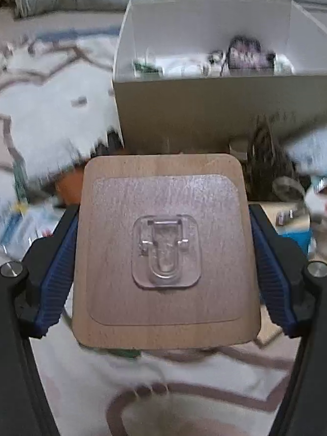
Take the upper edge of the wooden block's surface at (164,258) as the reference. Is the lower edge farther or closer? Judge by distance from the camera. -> Closer
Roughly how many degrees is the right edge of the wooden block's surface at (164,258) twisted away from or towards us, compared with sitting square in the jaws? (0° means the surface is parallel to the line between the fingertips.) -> 2 degrees towards
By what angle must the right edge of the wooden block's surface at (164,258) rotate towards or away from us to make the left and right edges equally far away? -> 0 degrees
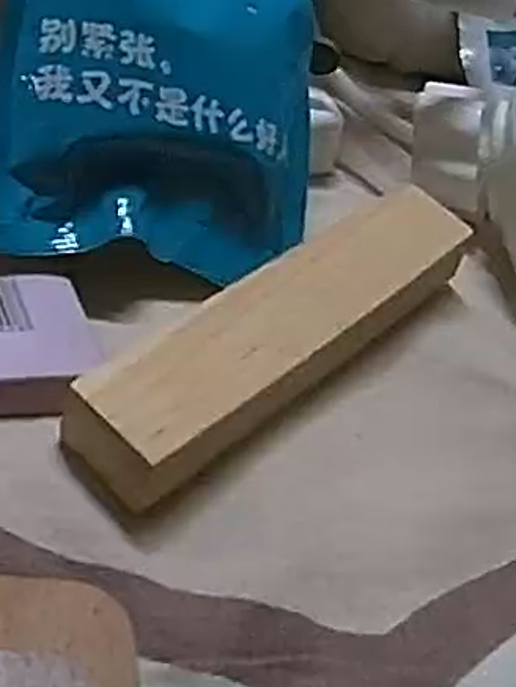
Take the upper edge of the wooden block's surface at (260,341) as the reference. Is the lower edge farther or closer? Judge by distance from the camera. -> Closer
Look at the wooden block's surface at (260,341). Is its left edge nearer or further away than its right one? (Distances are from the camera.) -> Nearer
